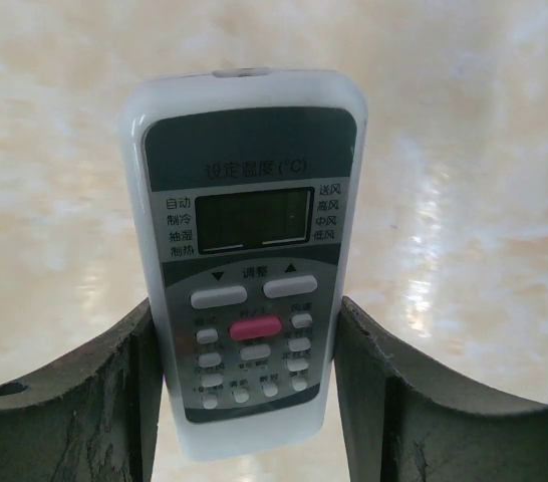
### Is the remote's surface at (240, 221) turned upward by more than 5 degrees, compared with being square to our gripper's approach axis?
Yep.

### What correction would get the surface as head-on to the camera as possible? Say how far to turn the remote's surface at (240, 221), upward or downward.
Turn it upward by 29 degrees.

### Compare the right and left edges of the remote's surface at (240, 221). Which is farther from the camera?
The right edge.

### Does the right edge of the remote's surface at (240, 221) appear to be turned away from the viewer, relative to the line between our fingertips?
Yep.

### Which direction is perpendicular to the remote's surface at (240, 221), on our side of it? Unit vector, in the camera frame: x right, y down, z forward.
x=0.25, y=0.52, z=-0.82

